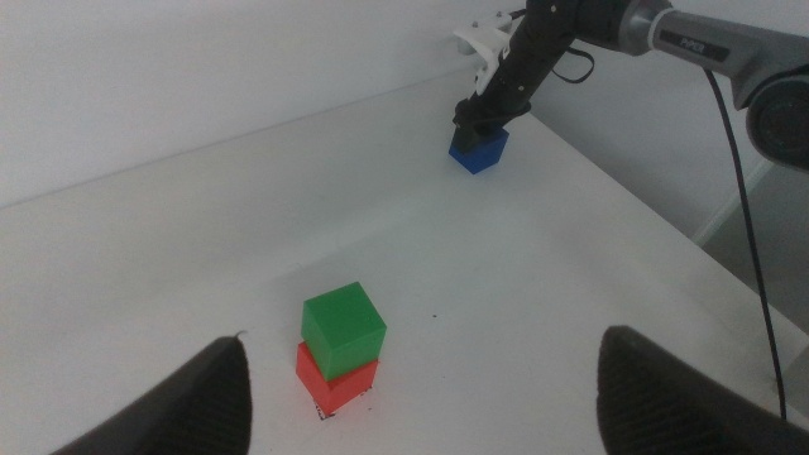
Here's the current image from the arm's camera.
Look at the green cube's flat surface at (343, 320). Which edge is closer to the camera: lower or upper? the lower edge
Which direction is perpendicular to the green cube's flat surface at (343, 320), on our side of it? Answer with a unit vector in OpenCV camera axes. (0.18, -0.63, -0.76)
